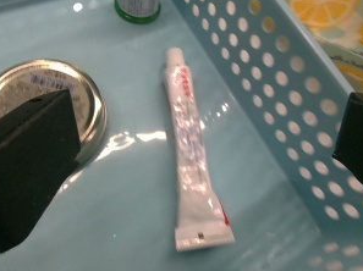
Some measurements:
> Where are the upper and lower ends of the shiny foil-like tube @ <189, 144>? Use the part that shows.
<173, 47> and <206, 247>
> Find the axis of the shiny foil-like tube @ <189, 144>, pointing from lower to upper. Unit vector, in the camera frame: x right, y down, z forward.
x=-0.15, y=-0.95, z=0.26
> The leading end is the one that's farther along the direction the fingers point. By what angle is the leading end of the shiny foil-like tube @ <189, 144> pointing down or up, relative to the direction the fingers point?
55 deg up
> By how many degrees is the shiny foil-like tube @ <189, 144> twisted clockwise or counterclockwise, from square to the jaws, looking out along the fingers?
11 deg counterclockwise
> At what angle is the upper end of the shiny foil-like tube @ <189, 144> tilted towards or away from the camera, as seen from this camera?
15 deg away
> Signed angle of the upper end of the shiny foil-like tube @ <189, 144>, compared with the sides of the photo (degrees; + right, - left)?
-9
